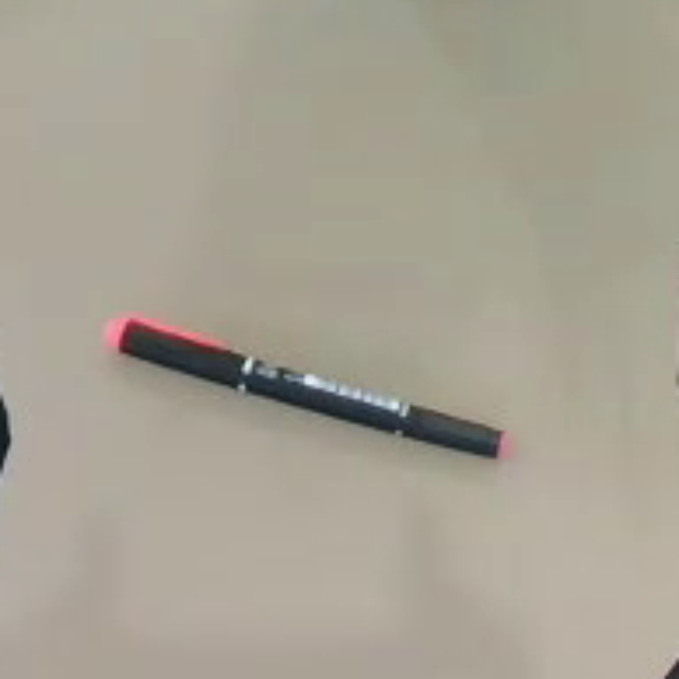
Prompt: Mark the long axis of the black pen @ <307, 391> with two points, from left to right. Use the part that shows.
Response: <110, 327> and <506, 449>

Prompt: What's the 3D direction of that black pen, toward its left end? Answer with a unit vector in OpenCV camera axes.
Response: x=-0.95, y=-0.29, z=0.09

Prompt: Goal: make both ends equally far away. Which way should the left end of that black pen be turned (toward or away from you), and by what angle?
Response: turn it 6° toward me

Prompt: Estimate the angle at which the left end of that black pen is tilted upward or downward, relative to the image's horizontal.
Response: 17° upward

